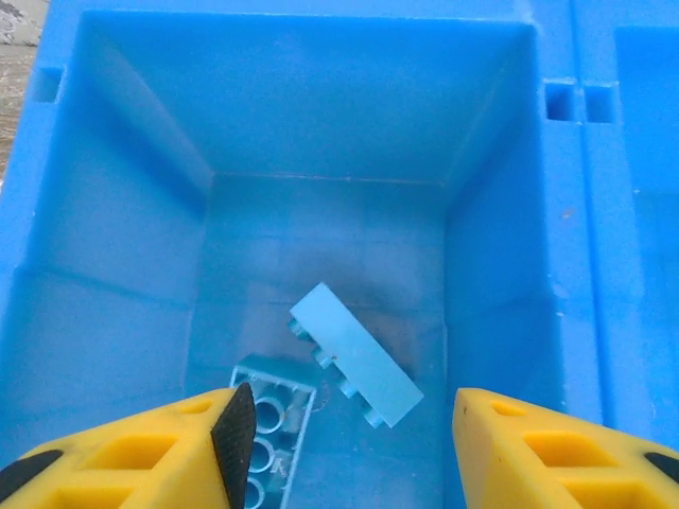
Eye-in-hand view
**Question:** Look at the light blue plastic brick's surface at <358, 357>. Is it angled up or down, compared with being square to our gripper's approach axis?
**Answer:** Up.

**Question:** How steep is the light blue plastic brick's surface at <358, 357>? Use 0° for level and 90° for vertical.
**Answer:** 2 deg.

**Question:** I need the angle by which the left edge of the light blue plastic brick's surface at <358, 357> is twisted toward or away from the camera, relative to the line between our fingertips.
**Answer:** 0 deg.

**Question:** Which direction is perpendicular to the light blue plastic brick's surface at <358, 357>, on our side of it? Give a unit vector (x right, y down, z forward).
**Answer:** (-0.03, -0.23, -0.97)

